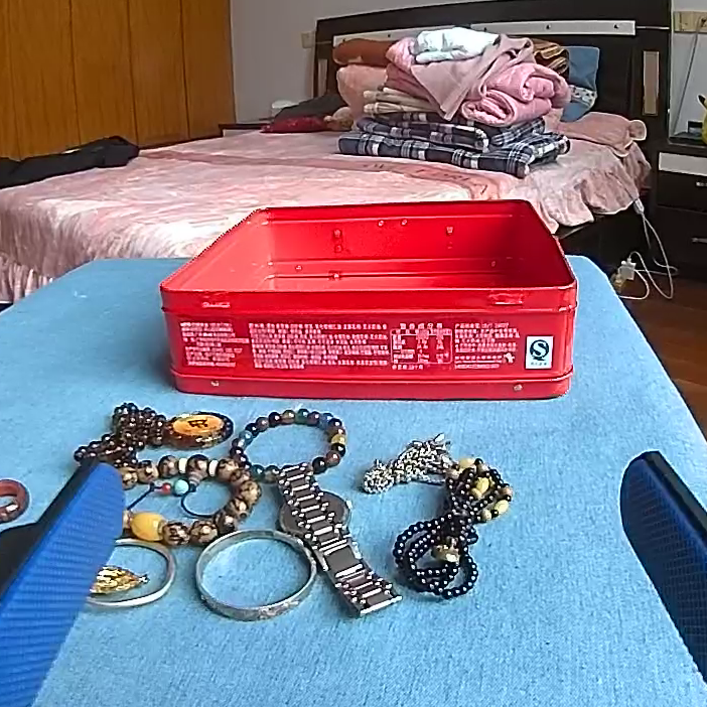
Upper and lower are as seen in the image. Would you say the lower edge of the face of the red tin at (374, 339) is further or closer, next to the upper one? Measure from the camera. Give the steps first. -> Normal (right, down, forward): [-0.14, 0.42, -0.90]
Result: further
